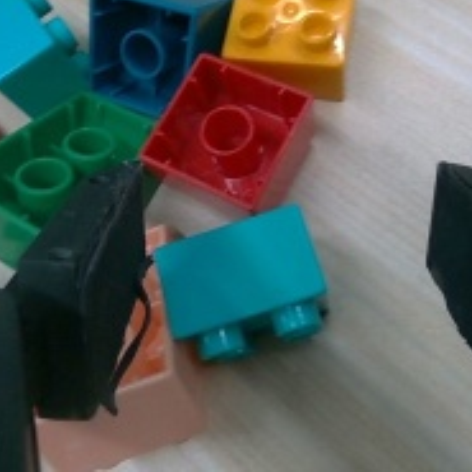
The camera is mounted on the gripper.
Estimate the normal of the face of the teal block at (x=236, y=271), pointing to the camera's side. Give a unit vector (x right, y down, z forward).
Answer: [-0.19, -0.28, -0.94]
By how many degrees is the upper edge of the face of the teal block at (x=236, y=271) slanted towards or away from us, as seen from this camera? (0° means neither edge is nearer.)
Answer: away by 13°
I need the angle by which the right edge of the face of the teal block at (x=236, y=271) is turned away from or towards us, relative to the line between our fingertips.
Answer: towards by 11°
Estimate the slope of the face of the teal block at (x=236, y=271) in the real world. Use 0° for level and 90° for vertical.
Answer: 2°
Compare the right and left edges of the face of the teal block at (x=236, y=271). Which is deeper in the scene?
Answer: left
